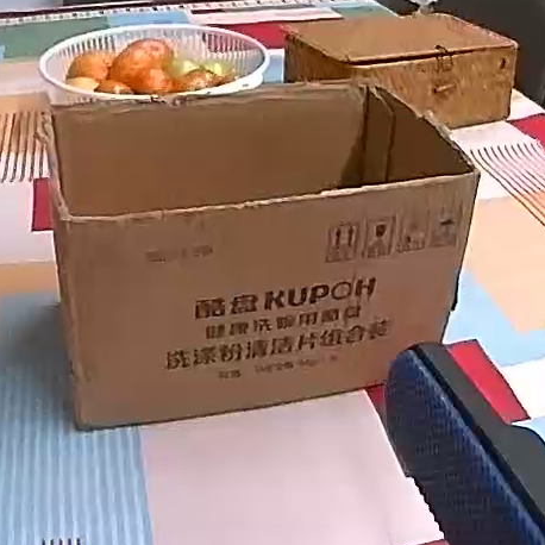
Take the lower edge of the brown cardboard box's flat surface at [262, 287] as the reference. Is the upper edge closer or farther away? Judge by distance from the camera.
closer

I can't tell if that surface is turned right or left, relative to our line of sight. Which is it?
right

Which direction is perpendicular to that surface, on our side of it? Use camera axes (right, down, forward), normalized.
(0.28, 0.59, -0.76)

